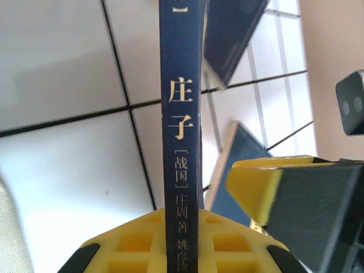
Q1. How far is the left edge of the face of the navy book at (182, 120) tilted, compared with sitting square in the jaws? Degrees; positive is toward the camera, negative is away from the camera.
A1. 0

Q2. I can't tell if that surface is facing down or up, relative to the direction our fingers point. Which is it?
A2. Up

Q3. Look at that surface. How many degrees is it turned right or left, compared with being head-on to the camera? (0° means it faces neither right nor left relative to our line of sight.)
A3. Left by 1 deg

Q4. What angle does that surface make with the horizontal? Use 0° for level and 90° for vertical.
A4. 43 deg

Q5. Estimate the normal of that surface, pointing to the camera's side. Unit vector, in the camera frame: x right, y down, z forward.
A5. x=-0.01, y=0.16, z=-0.99

